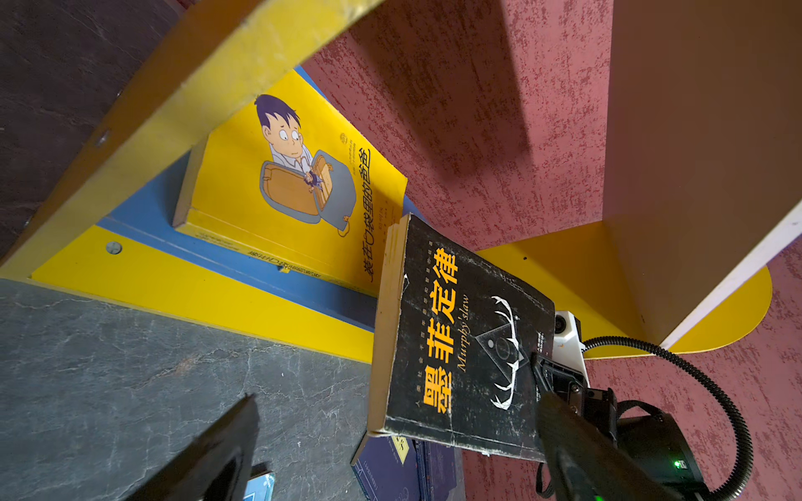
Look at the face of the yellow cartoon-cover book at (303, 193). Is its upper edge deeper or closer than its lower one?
deeper

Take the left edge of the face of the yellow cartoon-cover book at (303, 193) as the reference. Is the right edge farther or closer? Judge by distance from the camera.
farther

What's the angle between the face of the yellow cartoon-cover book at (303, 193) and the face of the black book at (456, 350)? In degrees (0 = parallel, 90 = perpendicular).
20°

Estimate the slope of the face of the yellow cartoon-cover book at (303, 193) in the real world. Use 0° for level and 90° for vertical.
4°

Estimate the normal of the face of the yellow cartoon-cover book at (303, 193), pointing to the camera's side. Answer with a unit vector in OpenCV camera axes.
[0.83, -0.21, -0.51]

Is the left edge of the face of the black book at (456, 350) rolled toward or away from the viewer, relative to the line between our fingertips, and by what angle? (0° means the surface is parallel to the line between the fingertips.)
35° toward the viewer

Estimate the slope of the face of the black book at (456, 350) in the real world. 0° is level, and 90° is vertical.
24°

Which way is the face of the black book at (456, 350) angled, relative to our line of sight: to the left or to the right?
to the right

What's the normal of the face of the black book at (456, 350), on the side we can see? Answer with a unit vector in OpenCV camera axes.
[0.60, -0.22, -0.77]

